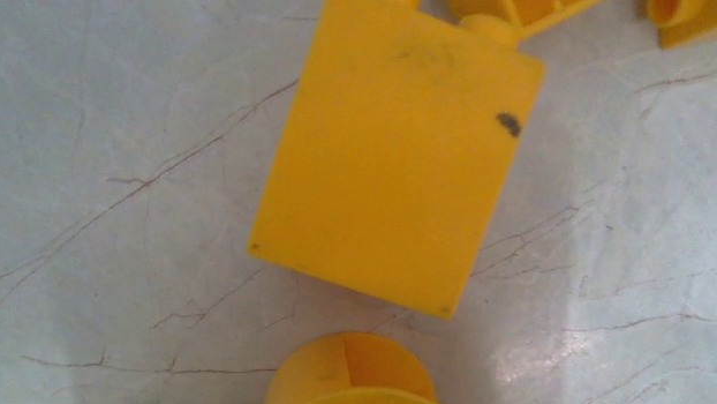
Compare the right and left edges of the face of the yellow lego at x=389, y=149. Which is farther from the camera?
the right edge
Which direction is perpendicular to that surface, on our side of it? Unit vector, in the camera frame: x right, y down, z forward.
(0.08, -0.01, -1.00)
